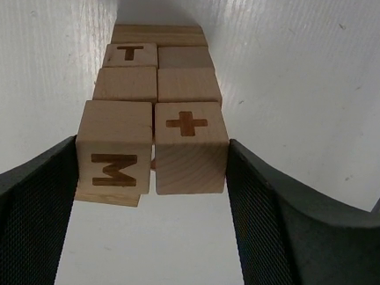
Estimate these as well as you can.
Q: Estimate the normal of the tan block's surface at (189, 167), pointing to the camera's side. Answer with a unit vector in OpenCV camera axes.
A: x=0.11, y=0.62, z=-0.78
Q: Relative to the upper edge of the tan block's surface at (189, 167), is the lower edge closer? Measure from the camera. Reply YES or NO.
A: NO
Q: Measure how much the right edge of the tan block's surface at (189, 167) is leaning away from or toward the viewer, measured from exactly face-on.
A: Away from the viewer by 8°.
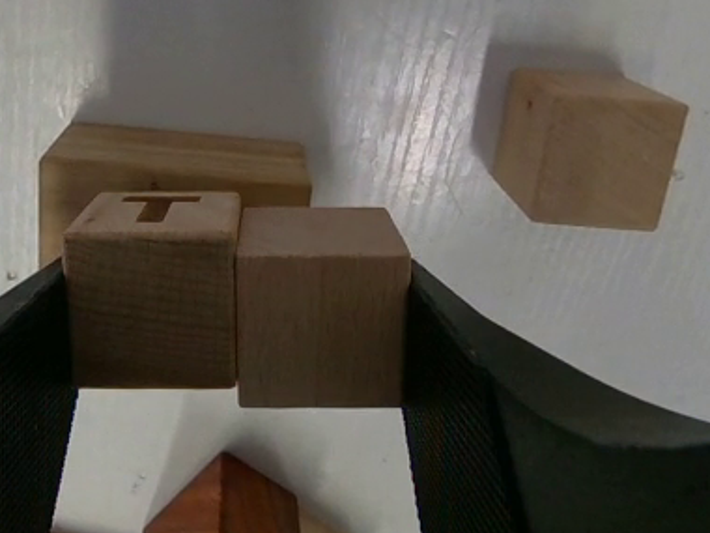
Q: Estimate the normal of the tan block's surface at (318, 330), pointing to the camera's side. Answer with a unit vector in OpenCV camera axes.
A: x=0.10, y=0.36, z=-0.93
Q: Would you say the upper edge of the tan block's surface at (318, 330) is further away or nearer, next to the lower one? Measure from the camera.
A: Nearer.
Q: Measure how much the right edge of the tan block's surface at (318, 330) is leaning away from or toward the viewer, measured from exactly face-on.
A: Away from the viewer by 3°.
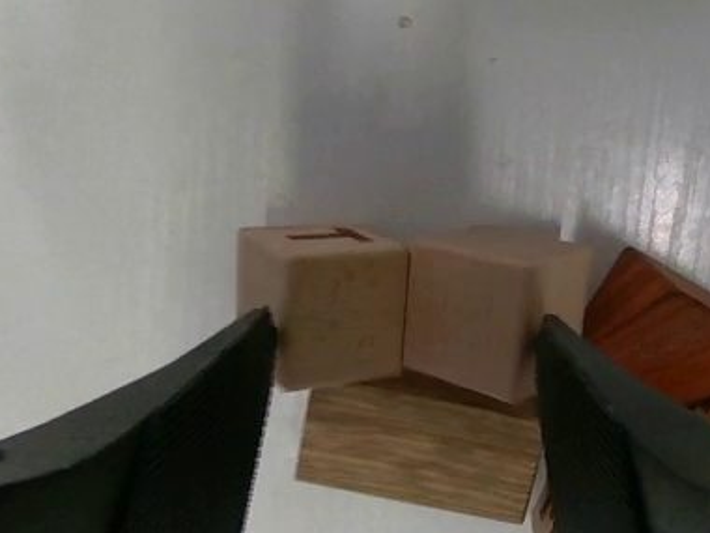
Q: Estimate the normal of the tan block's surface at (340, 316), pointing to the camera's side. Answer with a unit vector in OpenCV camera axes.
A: x=0.37, y=0.26, z=-0.89
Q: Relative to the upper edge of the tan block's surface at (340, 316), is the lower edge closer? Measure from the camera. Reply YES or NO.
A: NO
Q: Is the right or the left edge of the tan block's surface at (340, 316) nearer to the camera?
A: The left edge.
